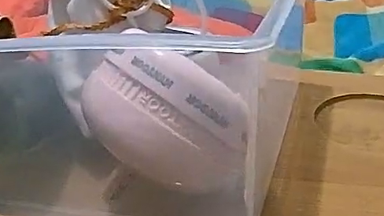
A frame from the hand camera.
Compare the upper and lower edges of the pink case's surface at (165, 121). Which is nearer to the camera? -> upper
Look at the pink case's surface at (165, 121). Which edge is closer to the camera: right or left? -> right
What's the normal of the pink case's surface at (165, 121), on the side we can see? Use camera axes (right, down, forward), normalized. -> [-0.27, 0.52, -0.81]
